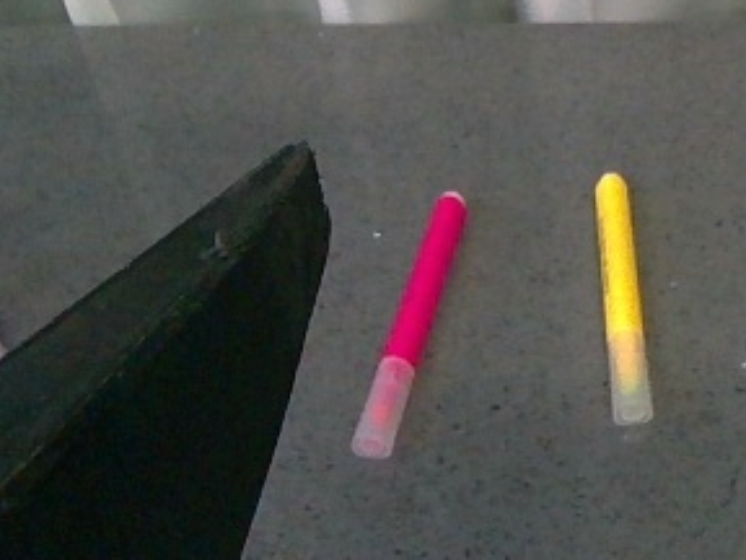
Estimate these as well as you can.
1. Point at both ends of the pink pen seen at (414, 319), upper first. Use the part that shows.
(455, 192) and (368, 457)
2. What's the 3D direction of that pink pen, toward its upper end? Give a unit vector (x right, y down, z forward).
x=0.27, y=-0.75, z=0.61
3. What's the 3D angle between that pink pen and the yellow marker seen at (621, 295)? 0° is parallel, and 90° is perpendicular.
11°
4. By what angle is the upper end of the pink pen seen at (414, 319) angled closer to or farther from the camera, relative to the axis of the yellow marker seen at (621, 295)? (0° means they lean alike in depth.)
closer to the camera by 3°
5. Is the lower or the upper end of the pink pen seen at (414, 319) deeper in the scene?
the upper end
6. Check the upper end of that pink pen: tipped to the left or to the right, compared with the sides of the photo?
to the right
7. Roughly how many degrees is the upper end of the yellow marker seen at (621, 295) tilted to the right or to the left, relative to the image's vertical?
to the left by 6°
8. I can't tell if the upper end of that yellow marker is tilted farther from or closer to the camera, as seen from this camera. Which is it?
farther from the camera
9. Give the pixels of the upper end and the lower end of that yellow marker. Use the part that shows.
(609, 174) and (634, 424)
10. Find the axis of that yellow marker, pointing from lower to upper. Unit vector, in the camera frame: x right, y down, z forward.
x=0.09, y=-0.75, z=0.65
